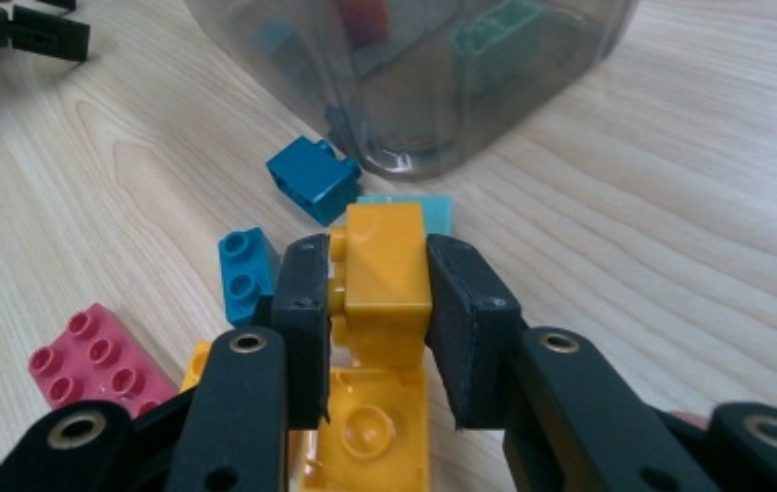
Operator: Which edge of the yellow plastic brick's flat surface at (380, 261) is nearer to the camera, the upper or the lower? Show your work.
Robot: Normal (right, down, forward): (0.01, -0.59, -0.81)
Result: lower
